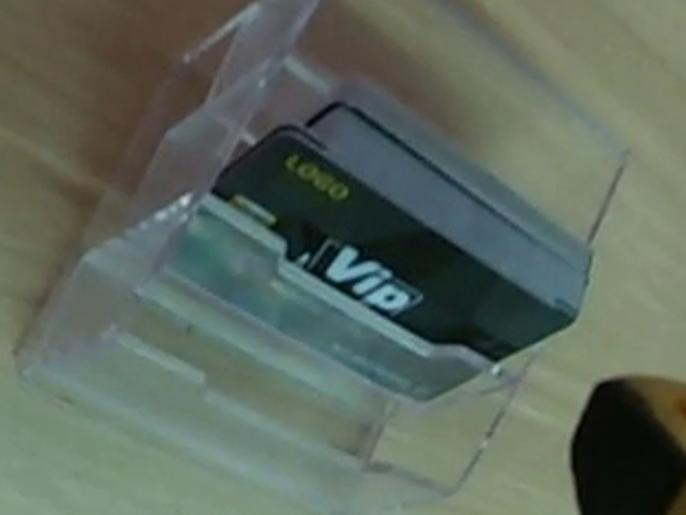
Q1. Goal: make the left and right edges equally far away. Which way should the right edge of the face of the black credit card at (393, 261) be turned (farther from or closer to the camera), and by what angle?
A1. turn it 6 degrees farther from the camera

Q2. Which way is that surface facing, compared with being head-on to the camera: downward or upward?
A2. downward

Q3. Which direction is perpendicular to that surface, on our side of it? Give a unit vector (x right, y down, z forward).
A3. (-0.10, 0.79, -0.60)

